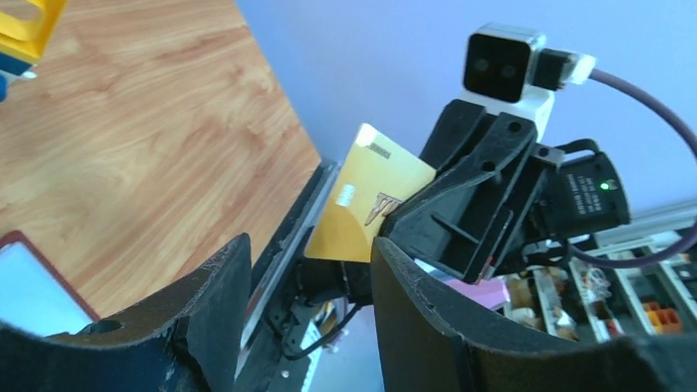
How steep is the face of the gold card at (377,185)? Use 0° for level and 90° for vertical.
38 deg

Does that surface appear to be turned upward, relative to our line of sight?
No

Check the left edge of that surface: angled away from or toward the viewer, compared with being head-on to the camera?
Toward

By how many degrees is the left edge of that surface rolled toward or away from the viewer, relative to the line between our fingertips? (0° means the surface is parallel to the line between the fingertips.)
46 deg toward

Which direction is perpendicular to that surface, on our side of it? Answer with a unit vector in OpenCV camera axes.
x=0.77, y=0.31, z=-0.56

